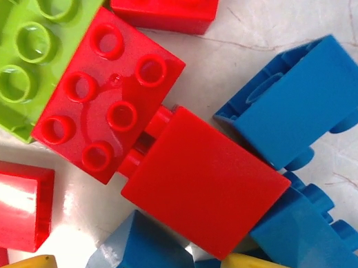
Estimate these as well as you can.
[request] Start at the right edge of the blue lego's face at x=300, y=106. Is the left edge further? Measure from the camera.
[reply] No.
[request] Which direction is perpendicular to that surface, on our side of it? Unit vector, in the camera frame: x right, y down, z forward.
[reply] (0.08, 0.13, -0.99)
